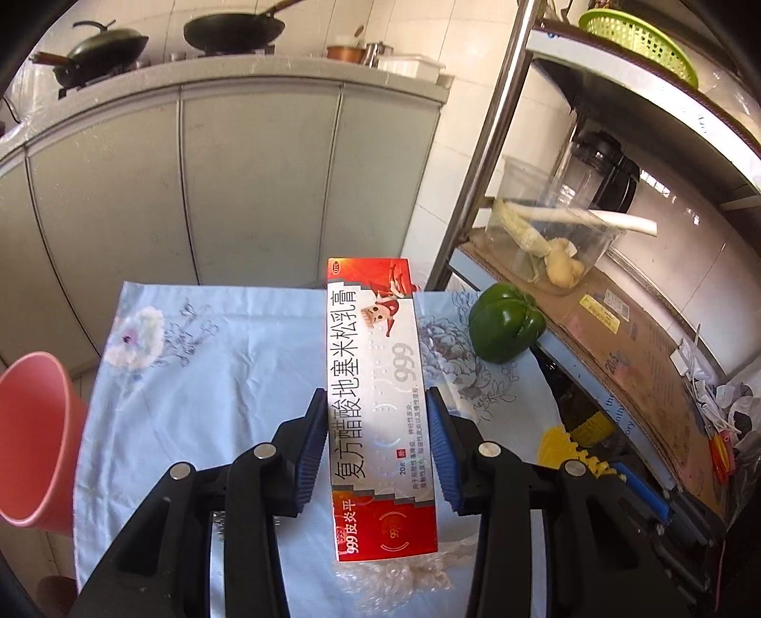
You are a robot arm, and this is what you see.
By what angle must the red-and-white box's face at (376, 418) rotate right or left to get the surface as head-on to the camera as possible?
turn it left by 3°
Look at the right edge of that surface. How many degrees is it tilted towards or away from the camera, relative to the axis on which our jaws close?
away by 2°
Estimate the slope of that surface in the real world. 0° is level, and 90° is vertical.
21°
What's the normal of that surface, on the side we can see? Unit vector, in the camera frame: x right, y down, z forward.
[0.06, -0.46, -0.88]
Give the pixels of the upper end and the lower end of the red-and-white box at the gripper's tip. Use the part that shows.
(370, 257) and (386, 561)
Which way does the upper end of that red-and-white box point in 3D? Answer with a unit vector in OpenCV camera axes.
[-0.05, -0.89, 0.46]
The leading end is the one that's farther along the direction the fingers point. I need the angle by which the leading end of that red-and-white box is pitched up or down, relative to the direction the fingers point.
up by 50°
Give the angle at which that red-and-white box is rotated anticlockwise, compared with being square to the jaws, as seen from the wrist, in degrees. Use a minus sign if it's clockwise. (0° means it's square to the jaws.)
4
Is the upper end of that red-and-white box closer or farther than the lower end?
farther
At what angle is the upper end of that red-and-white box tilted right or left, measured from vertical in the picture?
left by 3°
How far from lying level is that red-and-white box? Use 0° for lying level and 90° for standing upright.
18°
